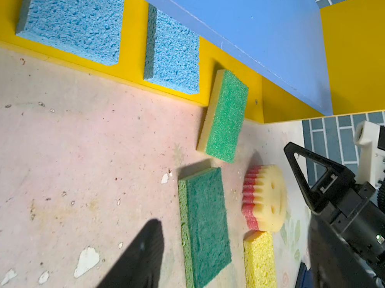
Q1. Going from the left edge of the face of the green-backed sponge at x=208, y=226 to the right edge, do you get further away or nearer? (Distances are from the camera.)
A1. further away

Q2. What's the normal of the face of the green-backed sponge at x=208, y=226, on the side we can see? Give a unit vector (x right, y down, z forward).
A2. [0.74, -0.03, -0.67]

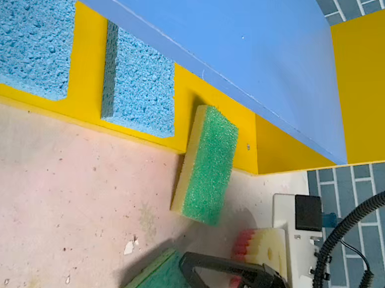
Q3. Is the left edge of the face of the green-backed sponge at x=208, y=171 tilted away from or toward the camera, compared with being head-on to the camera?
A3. toward the camera

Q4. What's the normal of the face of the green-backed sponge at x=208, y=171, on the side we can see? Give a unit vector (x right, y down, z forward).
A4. [0.78, -0.02, -0.62]

